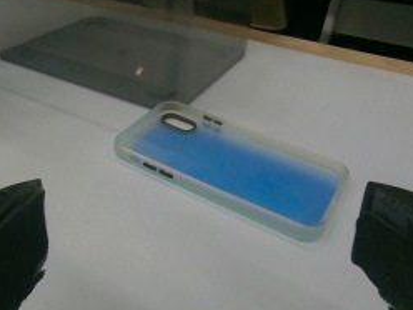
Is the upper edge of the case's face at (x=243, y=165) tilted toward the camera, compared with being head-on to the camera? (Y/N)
N

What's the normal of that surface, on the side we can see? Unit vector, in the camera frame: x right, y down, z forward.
(0.08, -0.80, -0.59)

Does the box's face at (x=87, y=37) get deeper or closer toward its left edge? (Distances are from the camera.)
deeper

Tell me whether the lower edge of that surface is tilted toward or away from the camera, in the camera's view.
away from the camera

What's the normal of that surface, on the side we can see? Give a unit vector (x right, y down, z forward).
(-0.44, 0.51, -0.74)

